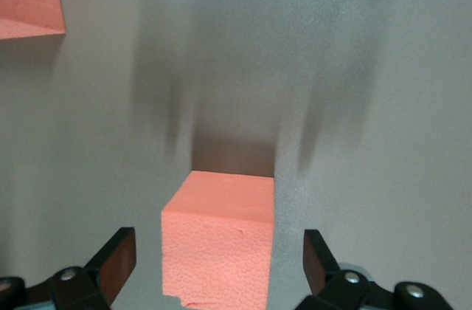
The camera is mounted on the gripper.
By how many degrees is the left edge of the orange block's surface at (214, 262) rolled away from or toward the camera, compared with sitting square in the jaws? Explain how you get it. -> Normal (right, down, forward): [-0.14, 0.27, -0.95]
Line between the fingertips: [1.00, -0.02, -0.01]
Result: 7 degrees away
